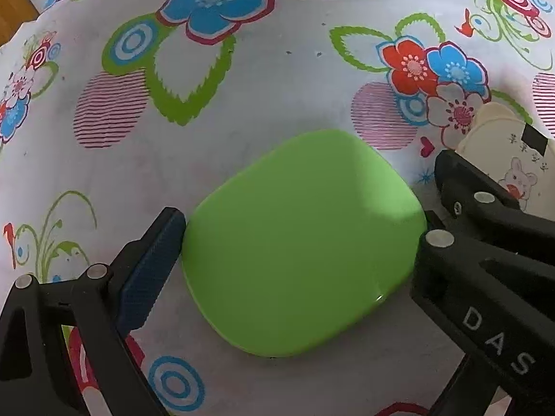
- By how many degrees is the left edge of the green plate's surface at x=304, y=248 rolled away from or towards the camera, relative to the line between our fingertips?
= away from the camera by 8 degrees
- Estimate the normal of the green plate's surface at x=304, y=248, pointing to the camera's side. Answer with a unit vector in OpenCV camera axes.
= x=-0.18, y=-0.22, z=-0.96
